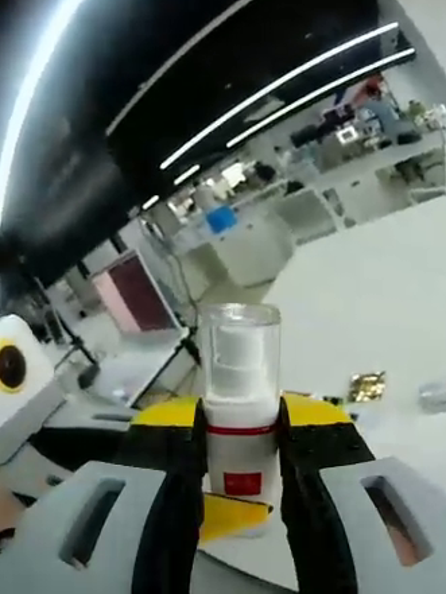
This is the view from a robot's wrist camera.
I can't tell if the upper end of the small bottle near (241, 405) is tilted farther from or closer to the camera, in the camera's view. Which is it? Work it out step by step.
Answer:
Ends: upper (239, 304); lower (244, 504)
Axis, lower to upper (right, down, forward): [-0.02, -1.00, -0.09]
Result: Closer
